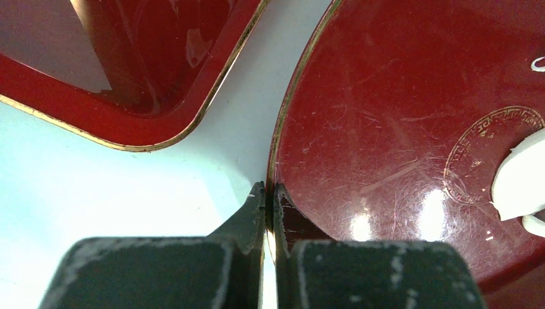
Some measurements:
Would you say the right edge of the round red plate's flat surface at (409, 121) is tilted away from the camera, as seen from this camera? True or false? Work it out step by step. Normal (right, down, forward): (0.25, 0.37, -0.90)
Result: True.
